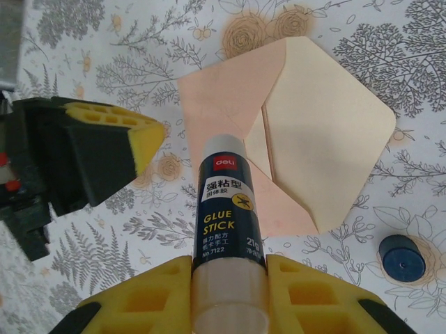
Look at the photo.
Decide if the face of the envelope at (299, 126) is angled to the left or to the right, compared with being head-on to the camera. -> Left.
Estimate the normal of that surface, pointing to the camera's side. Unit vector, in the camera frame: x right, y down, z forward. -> (-0.42, 0.10, -0.90)
